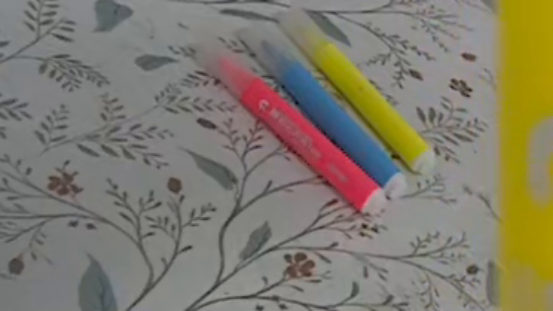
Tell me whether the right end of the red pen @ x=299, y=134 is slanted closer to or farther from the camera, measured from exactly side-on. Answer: closer
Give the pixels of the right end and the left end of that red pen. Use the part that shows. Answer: x=380, y=210 and x=213, y=54
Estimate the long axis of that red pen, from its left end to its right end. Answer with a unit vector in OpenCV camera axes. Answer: (0.65, 0.61, -0.46)
